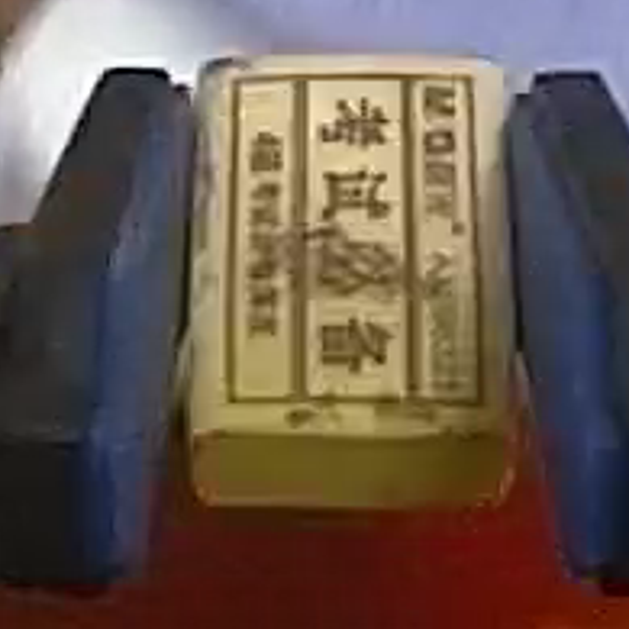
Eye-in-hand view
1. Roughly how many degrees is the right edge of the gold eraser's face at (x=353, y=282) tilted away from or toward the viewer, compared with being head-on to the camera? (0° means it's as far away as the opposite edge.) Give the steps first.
Normal (right, down, forward): x=-0.07, y=-0.53, z=-0.84
Result: 4° toward the viewer
